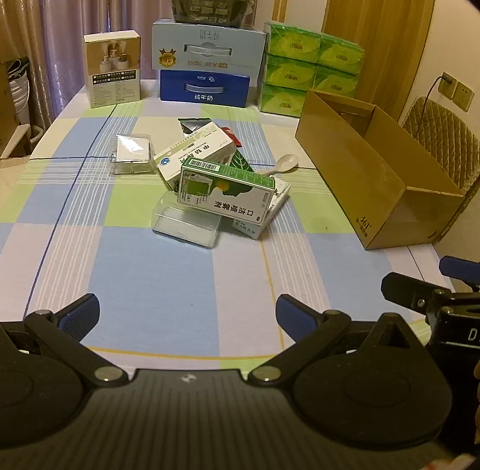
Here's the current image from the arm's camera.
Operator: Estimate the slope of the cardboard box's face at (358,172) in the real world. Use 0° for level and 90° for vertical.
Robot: 88°
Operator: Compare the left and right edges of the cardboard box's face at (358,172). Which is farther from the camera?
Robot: left
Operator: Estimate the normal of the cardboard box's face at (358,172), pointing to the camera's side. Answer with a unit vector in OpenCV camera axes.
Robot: [-0.96, 0.06, -0.26]
